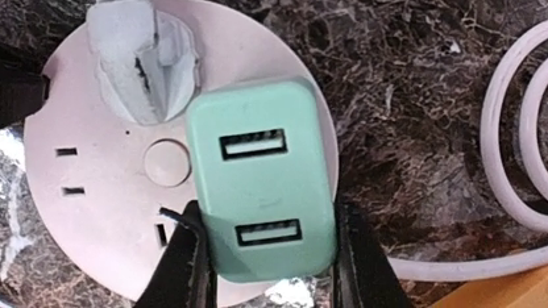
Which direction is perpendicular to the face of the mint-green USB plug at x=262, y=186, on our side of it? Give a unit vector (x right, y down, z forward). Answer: [-0.08, 0.17, -0.98]
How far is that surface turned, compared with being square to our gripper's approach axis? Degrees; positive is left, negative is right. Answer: 4
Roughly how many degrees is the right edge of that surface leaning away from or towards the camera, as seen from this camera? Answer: towards the camera by 6°
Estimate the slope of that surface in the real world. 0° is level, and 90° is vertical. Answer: 5°
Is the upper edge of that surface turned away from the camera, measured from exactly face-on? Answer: no
